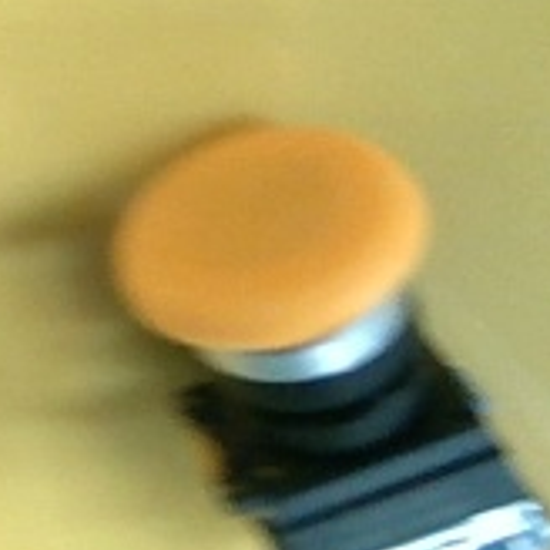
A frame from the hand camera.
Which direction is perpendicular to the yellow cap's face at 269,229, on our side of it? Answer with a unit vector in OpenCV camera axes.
[-0.18, -0.48, -0.86]

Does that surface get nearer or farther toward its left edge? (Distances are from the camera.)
Farther

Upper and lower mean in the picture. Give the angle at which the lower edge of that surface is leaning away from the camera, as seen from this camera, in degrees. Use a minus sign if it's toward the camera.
-31

